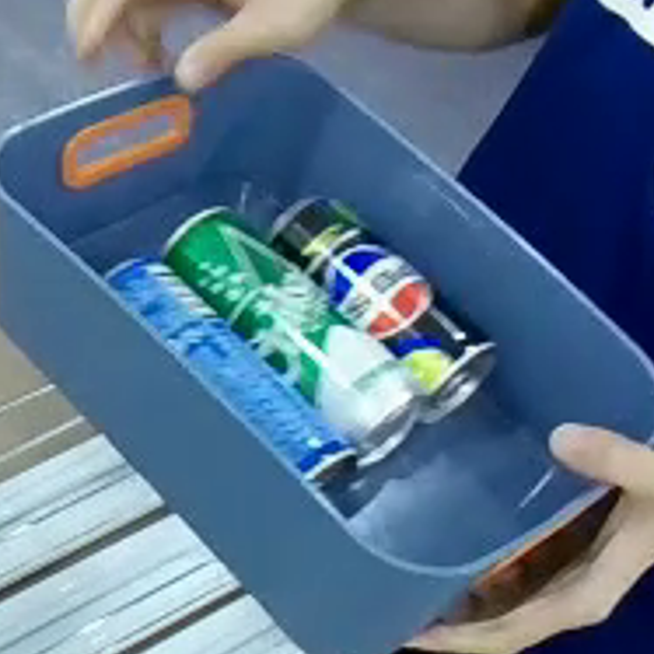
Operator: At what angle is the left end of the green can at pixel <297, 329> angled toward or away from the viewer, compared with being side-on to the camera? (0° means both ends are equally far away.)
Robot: 27 deg away
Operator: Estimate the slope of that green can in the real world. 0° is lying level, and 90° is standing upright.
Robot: 3 deg
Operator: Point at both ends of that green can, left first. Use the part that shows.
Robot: <186, 222> and <404, 439>
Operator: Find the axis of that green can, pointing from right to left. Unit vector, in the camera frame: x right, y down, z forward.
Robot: [-0.64, -0.64, 0.43]
